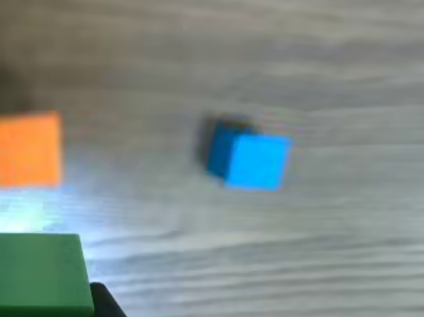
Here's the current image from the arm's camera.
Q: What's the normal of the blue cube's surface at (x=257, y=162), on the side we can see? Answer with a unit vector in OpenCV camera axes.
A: x=0.37, y=0.15, z=-0.92
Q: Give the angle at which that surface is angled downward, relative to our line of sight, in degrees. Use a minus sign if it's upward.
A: 10
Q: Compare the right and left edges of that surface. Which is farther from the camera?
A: the right edge
